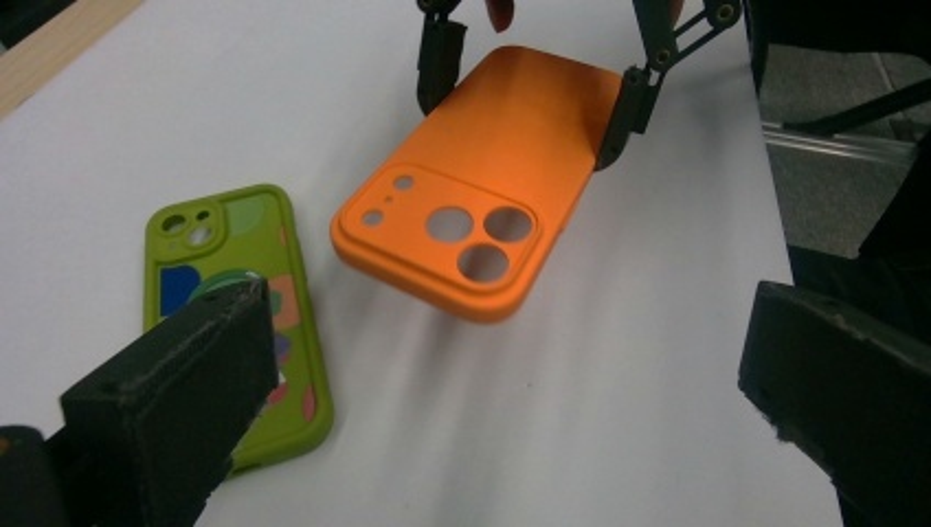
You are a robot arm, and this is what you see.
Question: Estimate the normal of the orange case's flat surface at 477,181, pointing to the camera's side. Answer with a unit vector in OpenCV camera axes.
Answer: x=0.01, y=-0.60, z=-0.80

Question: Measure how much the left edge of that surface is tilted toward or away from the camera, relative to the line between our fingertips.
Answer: 1° toward

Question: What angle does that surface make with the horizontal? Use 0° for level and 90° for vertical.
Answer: 3°

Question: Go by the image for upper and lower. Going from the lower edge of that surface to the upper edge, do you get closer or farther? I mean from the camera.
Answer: farther

